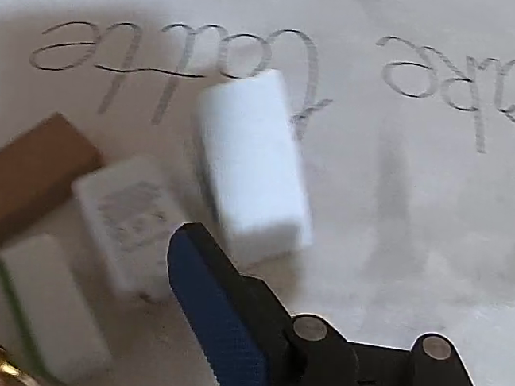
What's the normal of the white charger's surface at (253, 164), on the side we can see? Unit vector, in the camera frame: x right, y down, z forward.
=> (0.31, 0.22, -0.93)
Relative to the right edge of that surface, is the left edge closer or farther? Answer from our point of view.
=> closer
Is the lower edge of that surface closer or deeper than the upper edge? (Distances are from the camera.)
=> deeper
